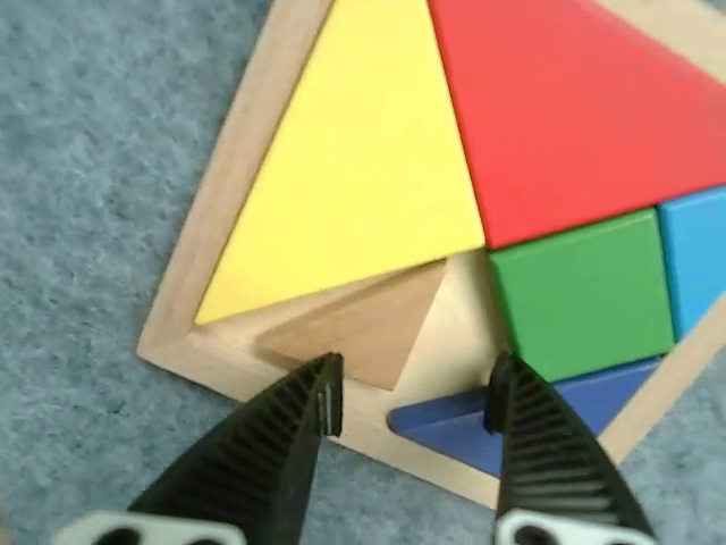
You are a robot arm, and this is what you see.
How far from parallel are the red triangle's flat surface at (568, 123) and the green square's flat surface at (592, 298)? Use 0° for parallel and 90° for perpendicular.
1°
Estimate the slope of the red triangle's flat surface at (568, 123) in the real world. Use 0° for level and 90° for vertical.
0°
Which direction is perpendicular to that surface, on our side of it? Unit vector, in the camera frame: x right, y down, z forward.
x=-0.05, y=0.36, z=-0.93
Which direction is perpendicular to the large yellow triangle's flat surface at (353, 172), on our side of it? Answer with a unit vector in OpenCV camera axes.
x=-0.04, y=0.38, z=-0.93
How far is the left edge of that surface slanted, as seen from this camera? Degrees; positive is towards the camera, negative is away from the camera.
-3
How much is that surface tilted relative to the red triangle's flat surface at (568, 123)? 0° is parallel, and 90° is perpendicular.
1°
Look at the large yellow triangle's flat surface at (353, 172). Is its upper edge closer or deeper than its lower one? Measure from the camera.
closer
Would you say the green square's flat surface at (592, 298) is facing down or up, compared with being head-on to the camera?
down
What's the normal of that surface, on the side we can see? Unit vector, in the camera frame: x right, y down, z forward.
x=-0.04, y=0.38, z=-0.93
